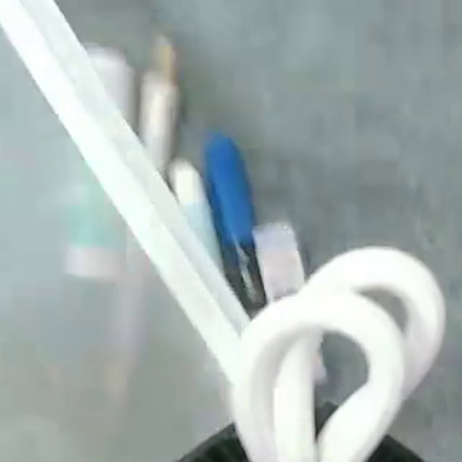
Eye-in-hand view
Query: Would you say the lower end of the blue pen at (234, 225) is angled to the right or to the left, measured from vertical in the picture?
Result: Right.
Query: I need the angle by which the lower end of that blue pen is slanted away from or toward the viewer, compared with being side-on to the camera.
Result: 4° toward.
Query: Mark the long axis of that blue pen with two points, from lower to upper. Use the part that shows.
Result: (251, 312) and (215, 133)
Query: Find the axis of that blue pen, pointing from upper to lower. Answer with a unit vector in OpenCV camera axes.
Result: (0.18, 0.98, -0.06)
